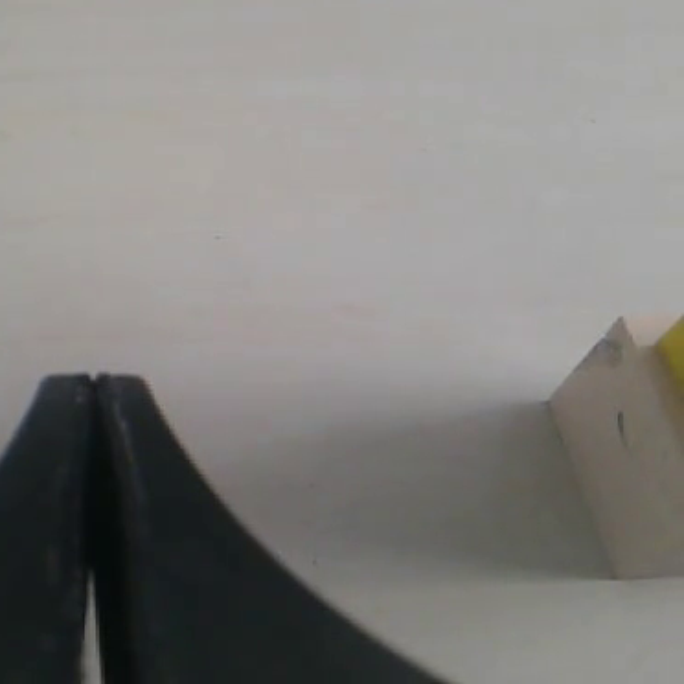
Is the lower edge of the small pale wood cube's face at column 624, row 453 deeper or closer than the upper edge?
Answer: deeper
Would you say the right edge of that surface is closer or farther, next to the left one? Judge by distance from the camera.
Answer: closer
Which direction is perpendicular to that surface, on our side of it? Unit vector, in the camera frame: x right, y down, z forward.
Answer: (-0.96, 0.08, -0.25)
